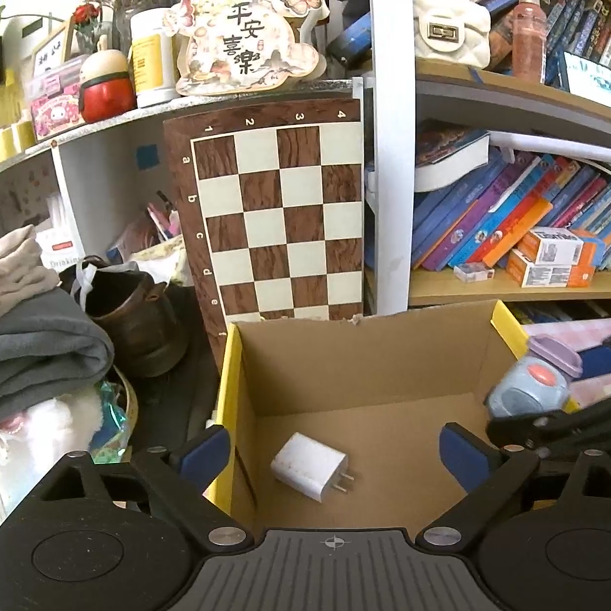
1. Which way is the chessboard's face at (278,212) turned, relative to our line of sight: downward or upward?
down
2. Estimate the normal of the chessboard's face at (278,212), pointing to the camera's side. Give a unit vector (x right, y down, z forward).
(0.06, 0.53, -0.85)
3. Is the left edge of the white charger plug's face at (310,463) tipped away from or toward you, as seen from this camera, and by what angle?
away by 6 degrees
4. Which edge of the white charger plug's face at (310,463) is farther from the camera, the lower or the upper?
upper
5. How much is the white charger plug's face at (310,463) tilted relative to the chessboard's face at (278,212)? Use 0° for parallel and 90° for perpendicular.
88 degrees
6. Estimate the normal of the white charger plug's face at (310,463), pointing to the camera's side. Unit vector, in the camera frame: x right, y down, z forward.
(-0.09, -0.83, -0.55)
